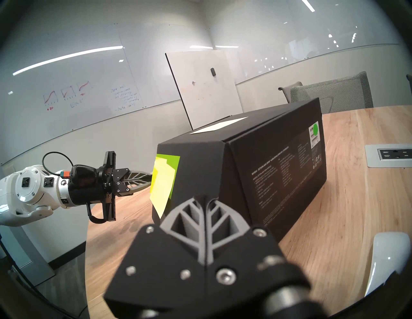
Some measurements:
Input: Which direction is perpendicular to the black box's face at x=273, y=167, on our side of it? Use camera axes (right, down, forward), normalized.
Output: x=0.55, y=0.11, z=-0.83
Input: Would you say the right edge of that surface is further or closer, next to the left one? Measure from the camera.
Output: Further.
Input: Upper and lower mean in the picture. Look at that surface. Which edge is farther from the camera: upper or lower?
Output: The lower edge.
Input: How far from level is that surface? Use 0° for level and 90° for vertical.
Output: 88 degrees.
